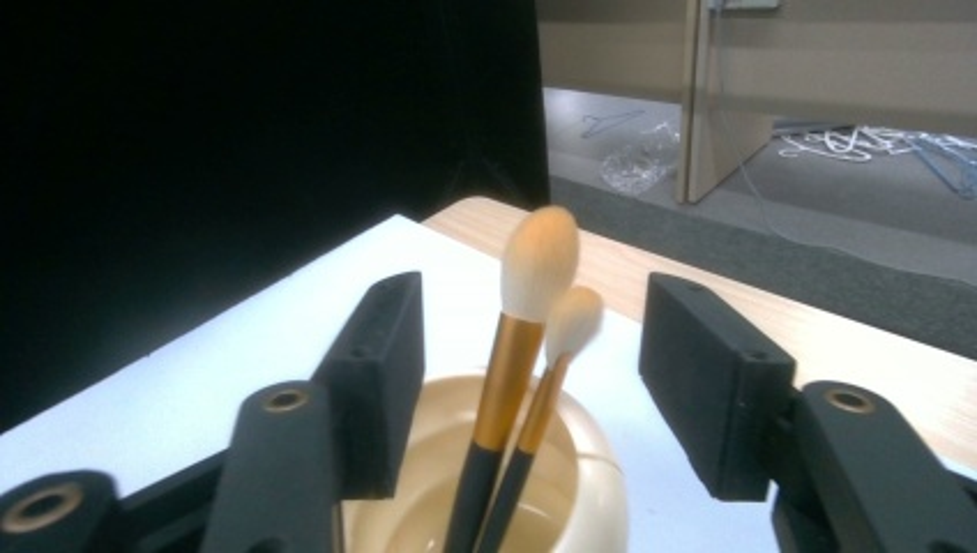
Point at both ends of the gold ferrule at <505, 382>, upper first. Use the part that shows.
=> <522, 318> and <488, 449>
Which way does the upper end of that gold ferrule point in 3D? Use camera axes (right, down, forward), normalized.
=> (0.23, -0.96, -0.19)
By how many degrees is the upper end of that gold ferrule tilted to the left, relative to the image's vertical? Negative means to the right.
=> -14
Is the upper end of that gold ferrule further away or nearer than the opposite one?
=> nearer
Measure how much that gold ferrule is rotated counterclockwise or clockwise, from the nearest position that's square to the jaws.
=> 13° CW
